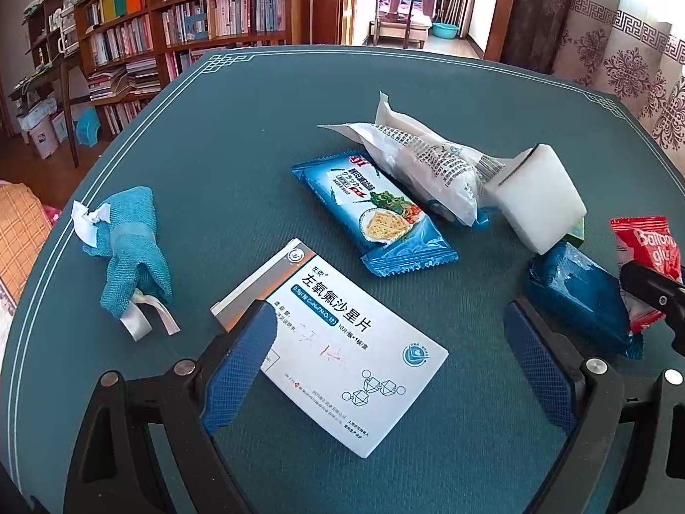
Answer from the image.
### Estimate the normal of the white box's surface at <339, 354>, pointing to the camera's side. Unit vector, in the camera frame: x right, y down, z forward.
(-0.03, -0.55, -0.84)

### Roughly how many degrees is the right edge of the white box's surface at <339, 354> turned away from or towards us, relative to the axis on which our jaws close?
5° away from us

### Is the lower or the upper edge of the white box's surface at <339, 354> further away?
The upper edge

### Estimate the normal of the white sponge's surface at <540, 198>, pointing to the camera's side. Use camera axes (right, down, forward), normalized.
(-0.14, 0.27, -0.95)

